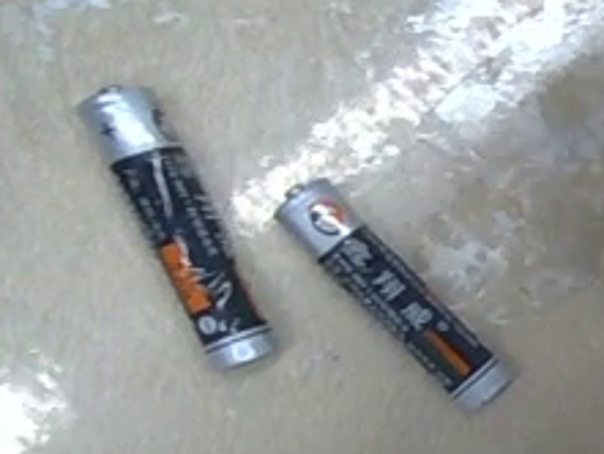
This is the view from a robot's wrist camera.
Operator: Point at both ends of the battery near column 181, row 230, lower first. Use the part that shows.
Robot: column 246, row 364 and column 110, row 86
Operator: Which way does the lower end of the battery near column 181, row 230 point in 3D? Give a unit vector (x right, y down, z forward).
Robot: [0.36, 0.92, -0.12]
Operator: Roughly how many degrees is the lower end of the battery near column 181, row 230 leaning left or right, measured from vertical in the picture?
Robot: 26° right
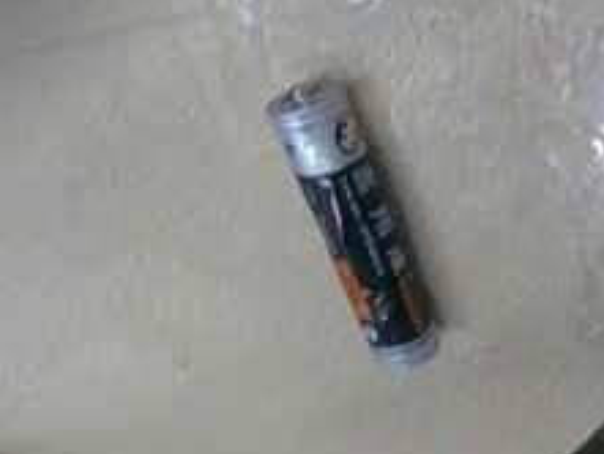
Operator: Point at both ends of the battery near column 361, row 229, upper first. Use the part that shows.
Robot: column 302, row 84 and column 418, row 367
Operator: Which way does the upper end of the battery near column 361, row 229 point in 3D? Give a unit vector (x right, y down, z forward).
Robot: [-0.34, -0.85, -0.40]
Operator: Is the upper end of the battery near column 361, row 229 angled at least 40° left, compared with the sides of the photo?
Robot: no
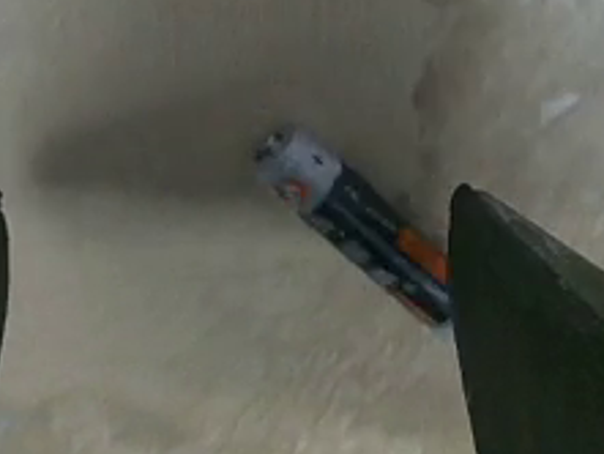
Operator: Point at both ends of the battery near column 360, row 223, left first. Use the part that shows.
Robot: column 264, row 141 and column 459, row 309
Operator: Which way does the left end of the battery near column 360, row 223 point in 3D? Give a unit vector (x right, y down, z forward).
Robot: [-0.72, -0.60, -0.36]
